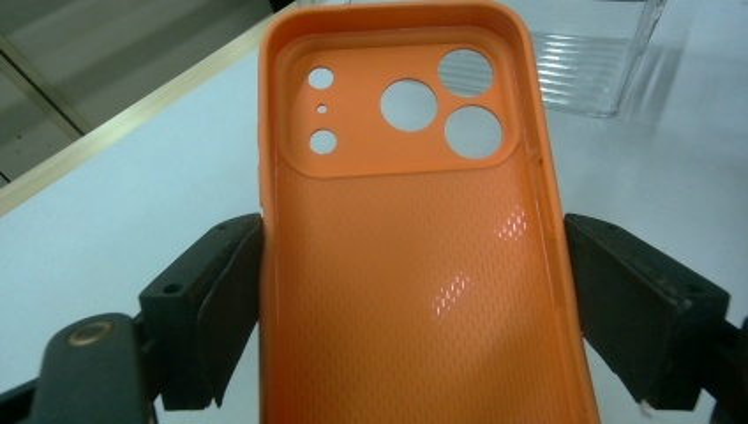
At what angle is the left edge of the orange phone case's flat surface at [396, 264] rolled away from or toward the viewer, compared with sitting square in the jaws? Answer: 0°.
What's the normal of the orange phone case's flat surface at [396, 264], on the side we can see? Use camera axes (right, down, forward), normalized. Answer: x=0.00, y=-0.24, z=-0.97
